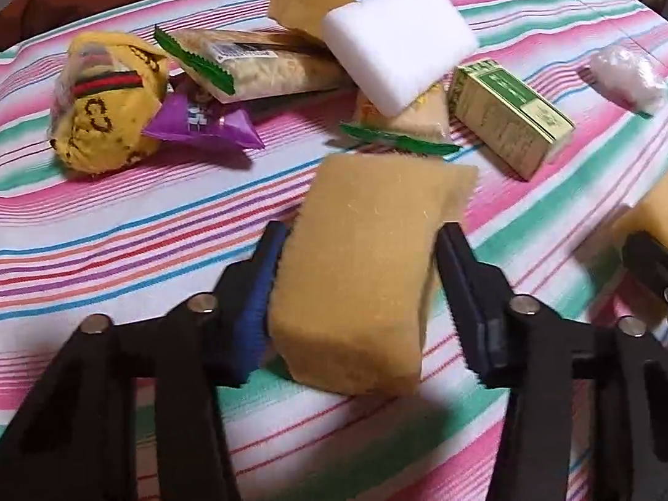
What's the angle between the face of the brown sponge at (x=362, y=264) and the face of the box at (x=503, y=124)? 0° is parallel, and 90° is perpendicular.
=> 73°
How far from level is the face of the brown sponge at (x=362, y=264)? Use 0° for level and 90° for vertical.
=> 8°
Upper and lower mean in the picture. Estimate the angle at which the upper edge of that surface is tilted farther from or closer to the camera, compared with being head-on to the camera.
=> 21° farther from the camera
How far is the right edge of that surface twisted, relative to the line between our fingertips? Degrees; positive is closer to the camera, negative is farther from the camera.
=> 2
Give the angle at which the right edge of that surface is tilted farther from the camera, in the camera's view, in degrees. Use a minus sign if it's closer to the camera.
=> -1
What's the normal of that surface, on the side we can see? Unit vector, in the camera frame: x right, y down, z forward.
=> [-0.08, -0.40, -0.91]
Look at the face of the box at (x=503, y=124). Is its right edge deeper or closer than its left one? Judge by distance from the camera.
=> closer
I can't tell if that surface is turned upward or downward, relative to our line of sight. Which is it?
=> downward
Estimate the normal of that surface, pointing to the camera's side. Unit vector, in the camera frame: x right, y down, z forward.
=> [-0.81, 0.41, -0.43]
